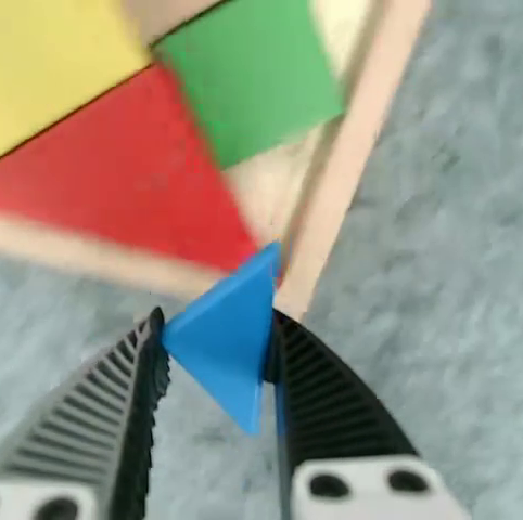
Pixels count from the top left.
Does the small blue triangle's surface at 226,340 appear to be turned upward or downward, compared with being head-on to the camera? Down.
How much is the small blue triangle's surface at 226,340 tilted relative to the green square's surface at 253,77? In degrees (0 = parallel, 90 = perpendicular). 7 deg.
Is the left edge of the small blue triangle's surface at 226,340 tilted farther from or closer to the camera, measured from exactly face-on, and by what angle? 4 deg closer.
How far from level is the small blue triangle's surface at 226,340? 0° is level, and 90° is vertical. 6 deg.
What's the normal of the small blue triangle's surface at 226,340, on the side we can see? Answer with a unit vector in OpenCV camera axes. [0.13, 0.37, -0.92]
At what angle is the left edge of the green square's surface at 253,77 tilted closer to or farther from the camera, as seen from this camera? 1 deg farther.
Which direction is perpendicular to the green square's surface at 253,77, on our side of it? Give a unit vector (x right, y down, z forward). [0.01, 0.35, -0.94]
